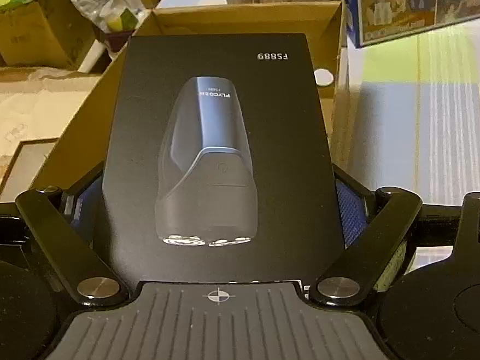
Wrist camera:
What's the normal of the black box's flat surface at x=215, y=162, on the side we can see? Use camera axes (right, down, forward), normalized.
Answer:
(0.03, -0.46, -0.89)
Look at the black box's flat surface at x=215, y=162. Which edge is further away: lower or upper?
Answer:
the upper edge
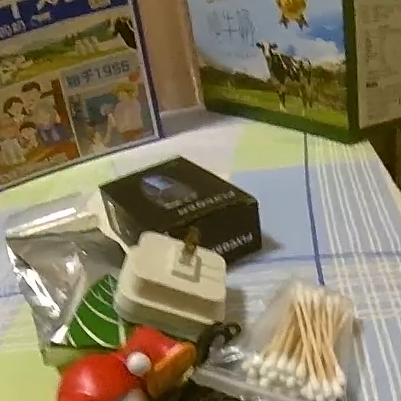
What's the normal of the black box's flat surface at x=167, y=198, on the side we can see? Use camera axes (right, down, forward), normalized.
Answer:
(-0.18, -0.89, -0.42)
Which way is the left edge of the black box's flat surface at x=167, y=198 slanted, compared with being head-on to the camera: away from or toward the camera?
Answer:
away from the camera
